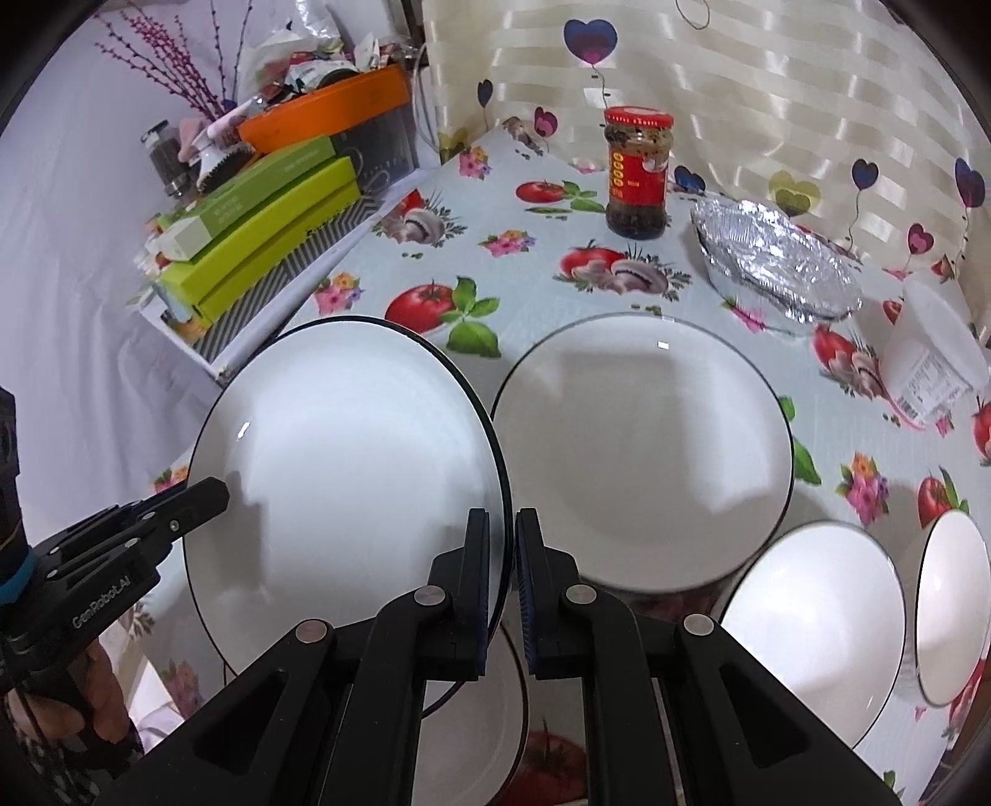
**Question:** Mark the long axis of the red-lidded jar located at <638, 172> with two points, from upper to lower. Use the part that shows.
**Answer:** <634, 106> and <638, 239>

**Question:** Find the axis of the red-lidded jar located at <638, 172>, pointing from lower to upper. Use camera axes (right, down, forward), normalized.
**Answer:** (-0.20, -0.60, -0.78)

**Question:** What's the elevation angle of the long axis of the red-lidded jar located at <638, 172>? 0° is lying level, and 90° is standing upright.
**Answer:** 87 degrees.

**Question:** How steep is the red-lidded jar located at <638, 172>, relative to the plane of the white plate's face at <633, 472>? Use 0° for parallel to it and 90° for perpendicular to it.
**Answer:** 87 degrees.

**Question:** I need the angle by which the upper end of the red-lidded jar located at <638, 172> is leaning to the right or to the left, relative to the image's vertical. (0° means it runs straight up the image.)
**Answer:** Left by 1 degree.

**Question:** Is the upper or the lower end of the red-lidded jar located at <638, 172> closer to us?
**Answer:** Upper.

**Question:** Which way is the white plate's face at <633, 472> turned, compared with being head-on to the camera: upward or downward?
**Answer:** Up.

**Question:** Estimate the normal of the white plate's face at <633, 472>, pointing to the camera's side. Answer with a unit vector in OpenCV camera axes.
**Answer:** (-0.16, -0.57, -0.81)

